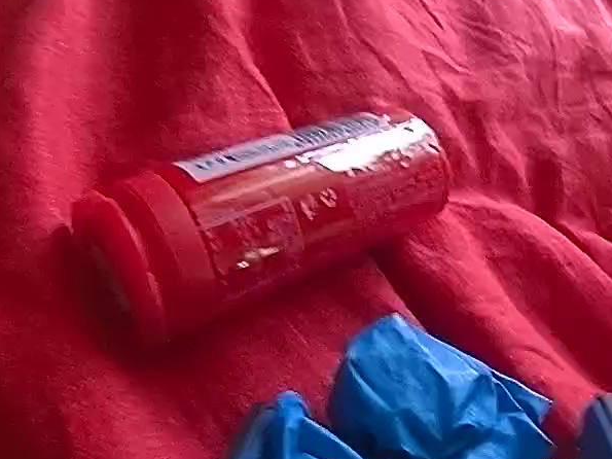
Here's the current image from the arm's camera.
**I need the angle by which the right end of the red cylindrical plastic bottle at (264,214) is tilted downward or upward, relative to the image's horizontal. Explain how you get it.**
Ends: right (443,152); left (89,281)
Result: up by 20°

